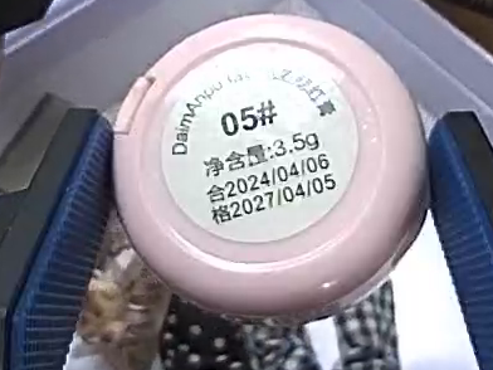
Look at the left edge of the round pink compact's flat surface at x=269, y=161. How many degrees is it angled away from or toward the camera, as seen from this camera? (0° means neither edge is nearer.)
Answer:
Away from the camera by 11°
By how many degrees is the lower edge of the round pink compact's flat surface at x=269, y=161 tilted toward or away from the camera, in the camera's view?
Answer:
Toward the camera by 16°
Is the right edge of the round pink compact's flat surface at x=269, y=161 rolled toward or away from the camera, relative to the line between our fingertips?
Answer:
Toward the camera
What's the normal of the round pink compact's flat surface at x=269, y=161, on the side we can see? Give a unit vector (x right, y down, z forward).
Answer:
[-0.21, -0.24, -0.95]
